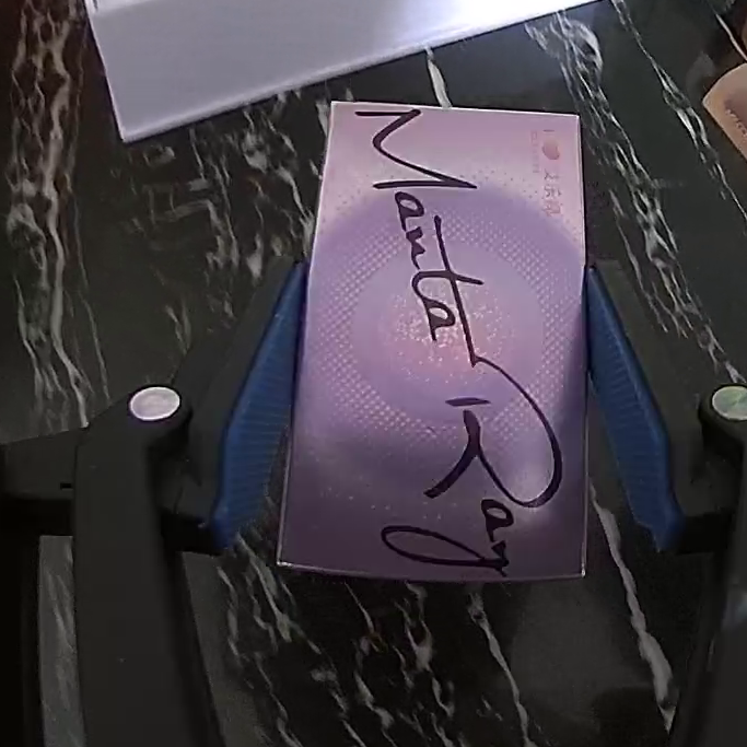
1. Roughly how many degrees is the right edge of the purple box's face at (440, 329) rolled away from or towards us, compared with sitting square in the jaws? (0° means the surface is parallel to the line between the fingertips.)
1 degree away from us
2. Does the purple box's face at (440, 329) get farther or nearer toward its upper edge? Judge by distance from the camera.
Farther
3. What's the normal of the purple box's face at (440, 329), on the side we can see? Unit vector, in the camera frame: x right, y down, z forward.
(-0.05, -0.14, -0.99)
